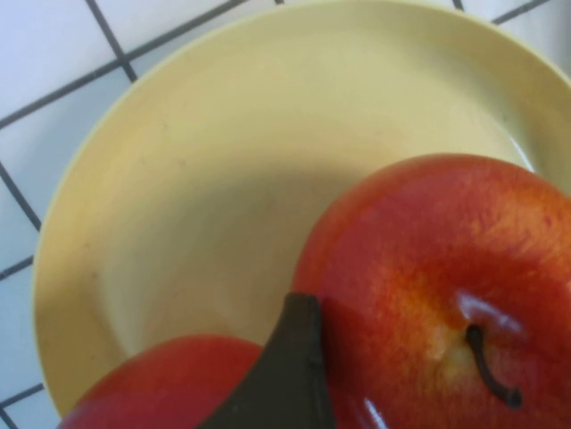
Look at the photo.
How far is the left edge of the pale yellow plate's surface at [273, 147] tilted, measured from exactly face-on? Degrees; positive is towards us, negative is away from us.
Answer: 3
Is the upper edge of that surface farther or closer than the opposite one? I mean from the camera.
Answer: closer
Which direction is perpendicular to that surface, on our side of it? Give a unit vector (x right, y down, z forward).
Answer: [0.08, 0.29, -0.95]
